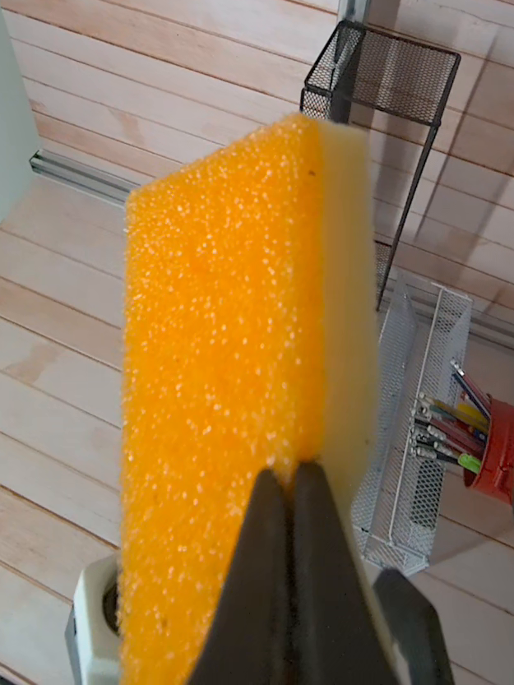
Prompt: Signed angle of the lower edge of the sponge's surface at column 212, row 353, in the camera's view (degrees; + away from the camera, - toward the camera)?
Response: -3

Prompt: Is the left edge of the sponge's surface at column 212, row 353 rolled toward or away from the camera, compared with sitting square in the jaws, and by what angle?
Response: Away from the camera by 44 degrees

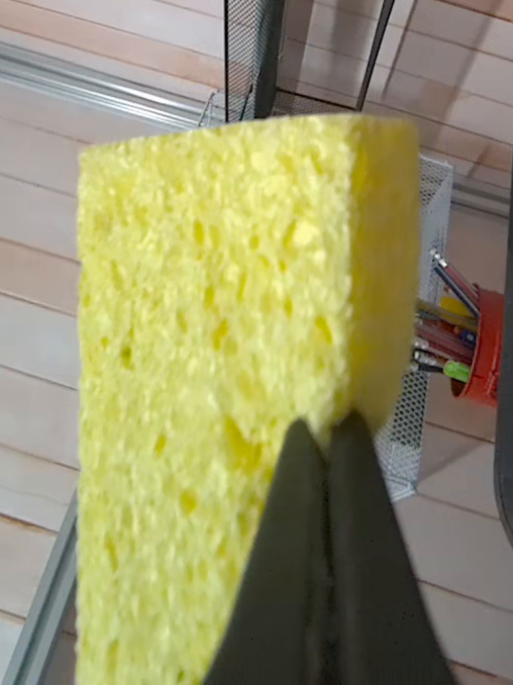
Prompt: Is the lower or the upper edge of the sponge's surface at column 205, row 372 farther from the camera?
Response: The lower edge

